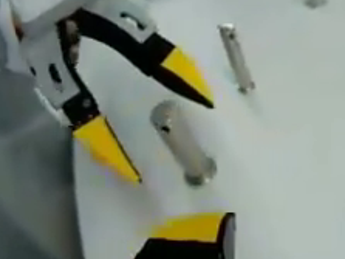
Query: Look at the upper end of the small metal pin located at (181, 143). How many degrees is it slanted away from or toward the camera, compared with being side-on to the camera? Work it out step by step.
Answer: Ends: upper (157, 104); lower (208, 181)
Axis, lower to upper (right, down, forward): (-0.43, -0.66, -0.62)
Result: 42 deg toward
